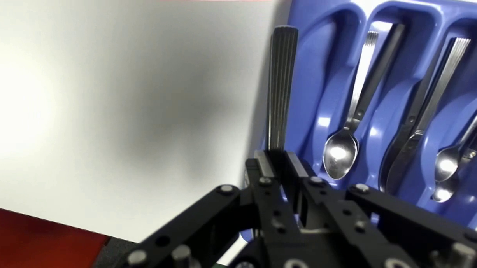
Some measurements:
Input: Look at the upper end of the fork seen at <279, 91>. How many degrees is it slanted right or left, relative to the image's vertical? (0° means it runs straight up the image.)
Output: right by 6 deg
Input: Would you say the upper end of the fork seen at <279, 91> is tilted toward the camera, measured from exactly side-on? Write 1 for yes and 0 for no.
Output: 1
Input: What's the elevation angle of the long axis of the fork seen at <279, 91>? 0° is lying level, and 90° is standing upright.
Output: 5 deg
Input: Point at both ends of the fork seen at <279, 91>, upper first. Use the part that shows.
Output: <286, 25> and <274, 151>
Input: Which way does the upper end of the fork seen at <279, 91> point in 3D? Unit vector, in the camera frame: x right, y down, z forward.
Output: [0.04, -0.95, -0.31]
